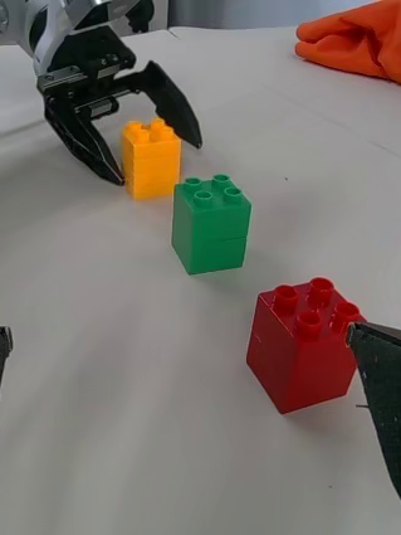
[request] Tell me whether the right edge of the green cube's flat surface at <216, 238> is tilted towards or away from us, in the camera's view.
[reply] Away
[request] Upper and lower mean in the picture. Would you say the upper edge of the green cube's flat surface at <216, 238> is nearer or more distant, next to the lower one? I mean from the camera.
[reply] Nearer
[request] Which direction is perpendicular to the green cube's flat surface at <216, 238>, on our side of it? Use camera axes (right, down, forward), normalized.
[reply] [0.32, 0.54, -0.78]
